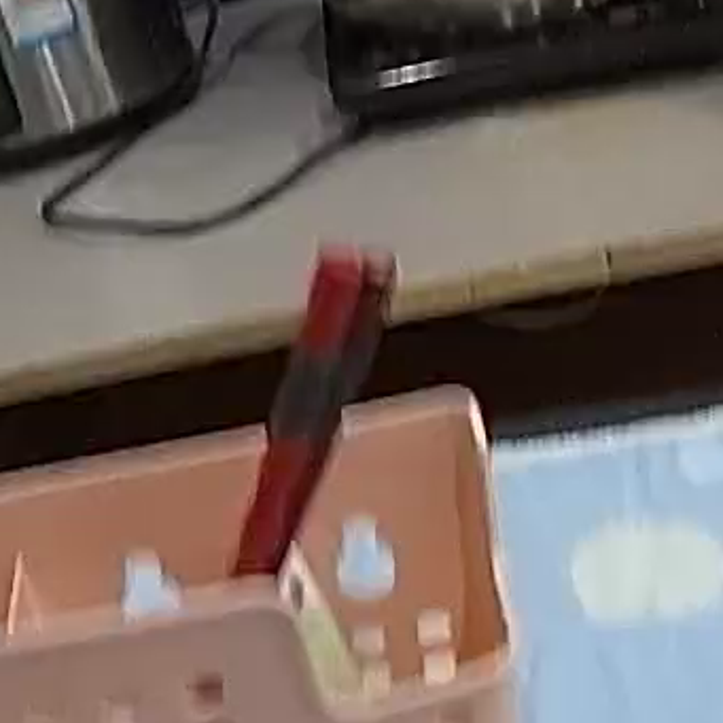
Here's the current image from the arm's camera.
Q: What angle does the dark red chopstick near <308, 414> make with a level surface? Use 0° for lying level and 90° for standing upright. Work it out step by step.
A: Ends: upper <364, 247>; lower <249, 580>
Axis, lower to upper (right, down, forward): (0.30, -0.83, -0.46)
Up: (-0.18, -0.84, -0.51)
Result: 62°
